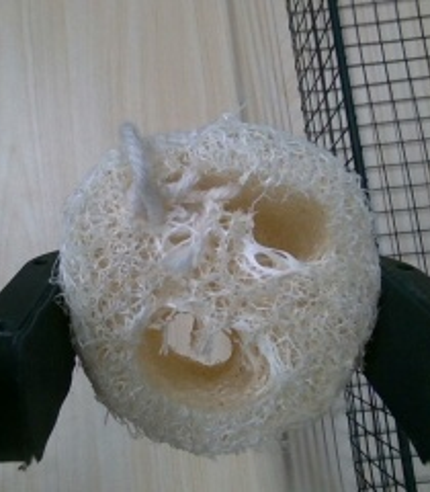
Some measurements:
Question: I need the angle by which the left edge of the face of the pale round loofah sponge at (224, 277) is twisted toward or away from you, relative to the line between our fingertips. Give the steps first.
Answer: Normal (right, down, forward): x=0.09, y=-0.04, z=-0.99
Line between the fingertips: x=0.99, y=0.01, z=0.10
Result: Away by 1 degree.

